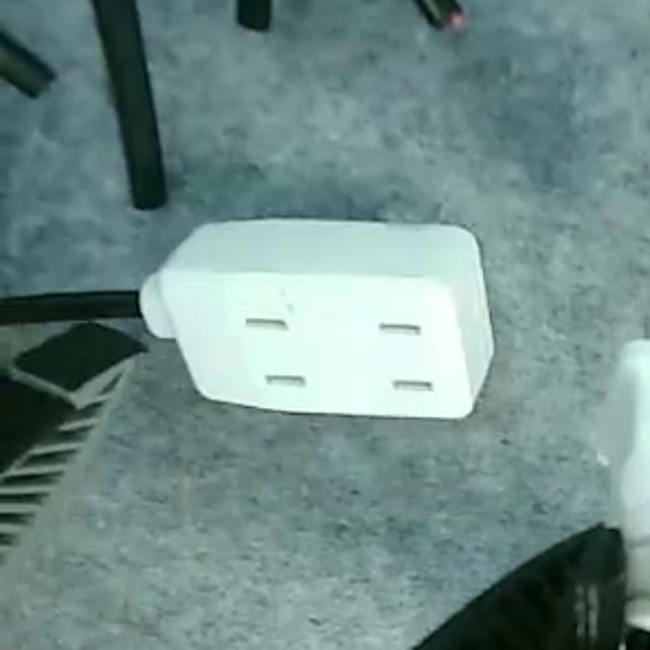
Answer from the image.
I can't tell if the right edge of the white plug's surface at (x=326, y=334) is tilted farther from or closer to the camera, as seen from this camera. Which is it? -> Closer
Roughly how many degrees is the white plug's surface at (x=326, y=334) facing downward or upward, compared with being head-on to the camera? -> 38 degrees down
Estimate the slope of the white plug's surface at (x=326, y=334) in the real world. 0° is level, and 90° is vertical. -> 1 degree
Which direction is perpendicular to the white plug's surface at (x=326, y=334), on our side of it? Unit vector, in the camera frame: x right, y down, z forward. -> [-0.34, 0.58, -0.74]
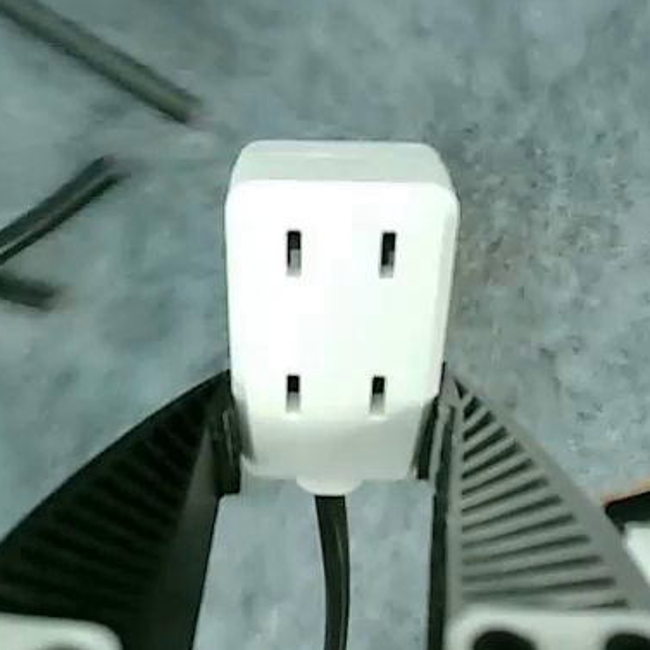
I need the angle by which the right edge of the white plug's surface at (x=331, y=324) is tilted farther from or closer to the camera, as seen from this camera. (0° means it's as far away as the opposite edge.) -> 1 degree closer
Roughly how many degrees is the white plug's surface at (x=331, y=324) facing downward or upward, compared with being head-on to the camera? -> 32 degrees down
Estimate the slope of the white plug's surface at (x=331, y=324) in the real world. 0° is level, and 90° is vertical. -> 8 degrees
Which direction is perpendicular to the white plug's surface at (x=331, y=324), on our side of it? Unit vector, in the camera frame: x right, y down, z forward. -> [-0.03, 0.53, -0.85]
